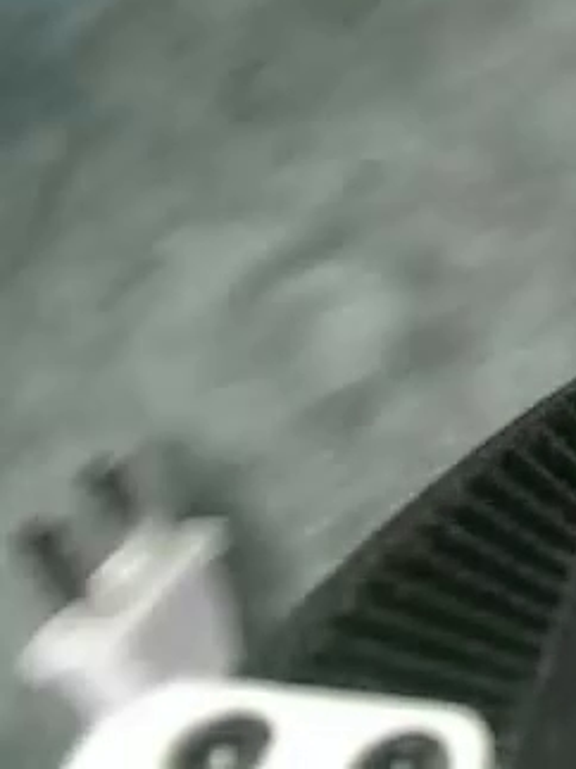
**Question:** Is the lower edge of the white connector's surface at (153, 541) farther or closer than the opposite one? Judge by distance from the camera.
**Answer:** farther

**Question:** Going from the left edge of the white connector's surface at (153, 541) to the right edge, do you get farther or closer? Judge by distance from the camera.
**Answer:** closer

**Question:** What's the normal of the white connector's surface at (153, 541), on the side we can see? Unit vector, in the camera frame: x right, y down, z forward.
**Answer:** [-0.28, 0.19, -0.94]

